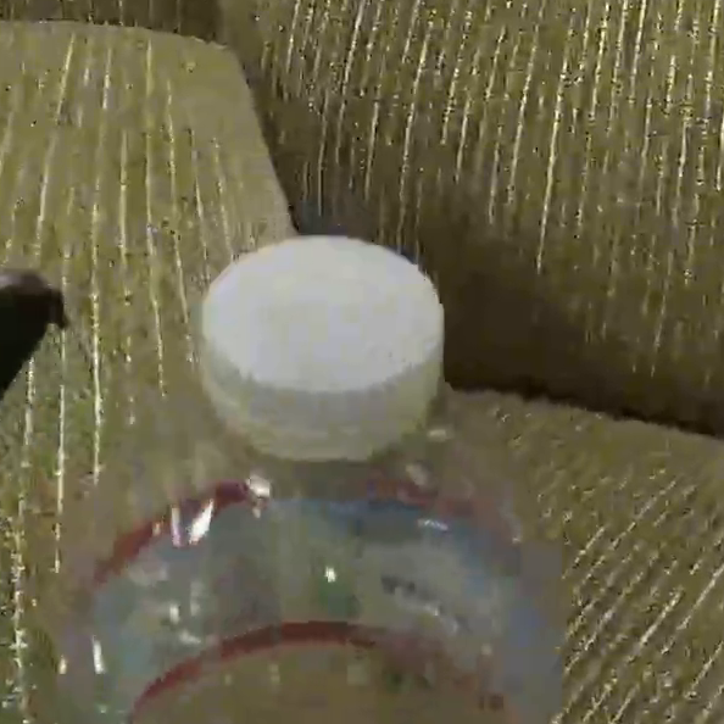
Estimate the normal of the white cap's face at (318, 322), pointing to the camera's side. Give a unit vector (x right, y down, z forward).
[-0.02, -0.58, -0.81]

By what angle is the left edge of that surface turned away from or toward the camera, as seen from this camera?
away from the camera by 3°

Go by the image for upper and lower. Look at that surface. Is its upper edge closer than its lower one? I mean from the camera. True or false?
false

